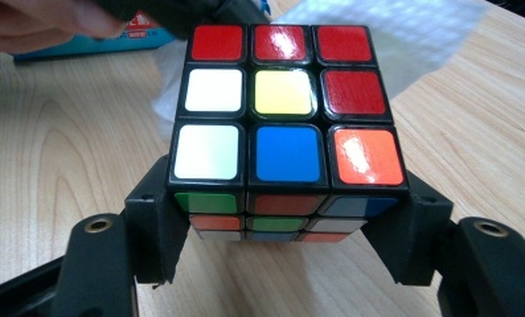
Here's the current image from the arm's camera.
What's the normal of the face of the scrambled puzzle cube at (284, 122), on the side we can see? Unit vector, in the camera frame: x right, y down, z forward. x=0.07, y=-0.47, z=-0.88
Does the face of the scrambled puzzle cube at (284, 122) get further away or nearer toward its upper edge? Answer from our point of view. further away
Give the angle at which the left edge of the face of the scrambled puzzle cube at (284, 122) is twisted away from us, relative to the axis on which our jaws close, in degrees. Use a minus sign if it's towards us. 0
